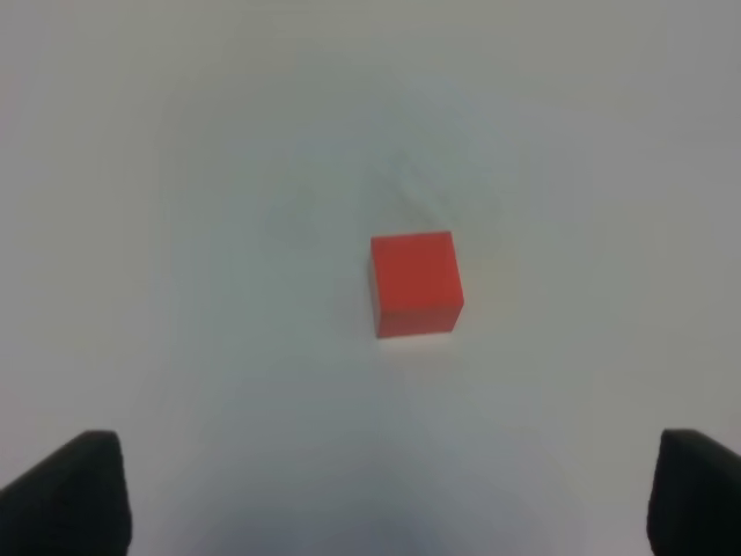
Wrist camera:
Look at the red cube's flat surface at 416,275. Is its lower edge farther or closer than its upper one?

Closer.

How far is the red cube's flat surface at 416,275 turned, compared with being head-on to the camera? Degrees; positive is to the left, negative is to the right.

-4

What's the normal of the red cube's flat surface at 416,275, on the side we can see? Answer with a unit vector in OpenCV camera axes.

[0.01, -0.42, -0.91]

